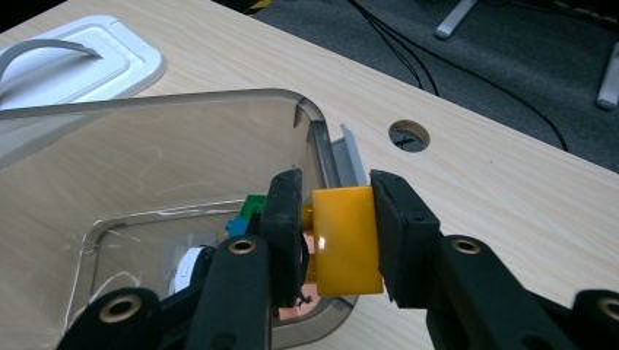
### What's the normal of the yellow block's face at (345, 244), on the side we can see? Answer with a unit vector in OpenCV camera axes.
(-0.05, -0.18, -0.98)

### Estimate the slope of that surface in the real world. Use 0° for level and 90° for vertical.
22 deg

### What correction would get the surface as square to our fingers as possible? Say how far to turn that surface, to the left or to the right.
turn it to the right by 4 deg

